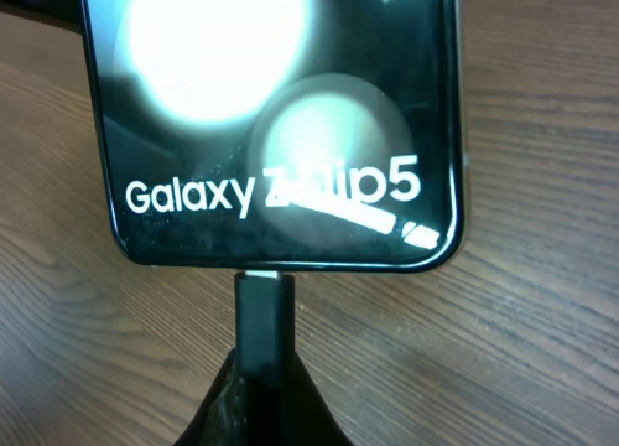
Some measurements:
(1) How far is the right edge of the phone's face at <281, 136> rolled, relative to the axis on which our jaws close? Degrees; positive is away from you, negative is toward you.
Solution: -19
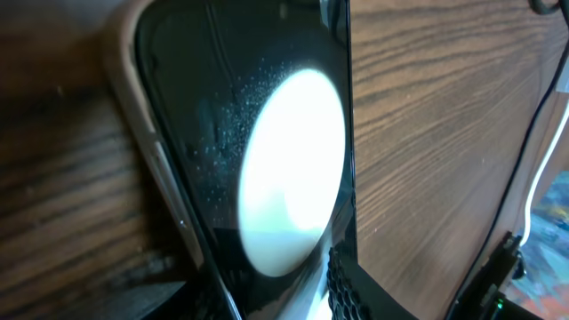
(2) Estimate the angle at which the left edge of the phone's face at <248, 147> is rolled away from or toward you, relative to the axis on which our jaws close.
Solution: 37° toward me
